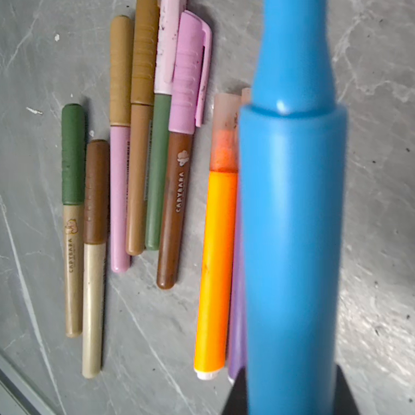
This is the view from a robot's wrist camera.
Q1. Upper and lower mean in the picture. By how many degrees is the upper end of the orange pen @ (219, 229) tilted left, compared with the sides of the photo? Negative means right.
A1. -3

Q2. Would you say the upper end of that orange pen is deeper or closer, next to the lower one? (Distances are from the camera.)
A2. Closer.

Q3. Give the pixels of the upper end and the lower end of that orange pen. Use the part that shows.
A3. (227, 93) and (211, 379)

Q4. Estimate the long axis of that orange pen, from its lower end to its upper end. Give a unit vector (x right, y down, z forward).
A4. [0.05, -0.99, -0.14]

